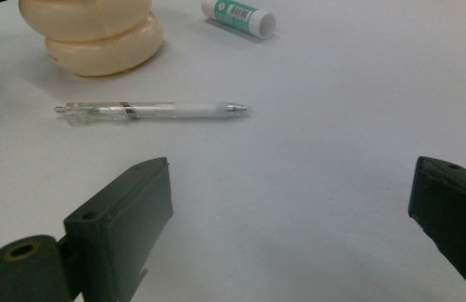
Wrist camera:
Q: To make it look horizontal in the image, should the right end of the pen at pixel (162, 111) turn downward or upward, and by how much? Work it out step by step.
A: Ends: right (248, 109); left (55, 113)
Result: turn it 1 degree down
